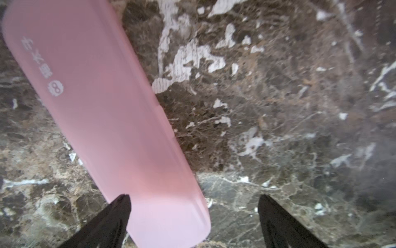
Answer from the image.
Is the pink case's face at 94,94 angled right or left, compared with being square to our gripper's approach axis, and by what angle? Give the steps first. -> Normal (right, down, forward): (0.04, 0.21, -0.98)
Fingers: (-0.03, -0.45, 0.89)
Result: 0°
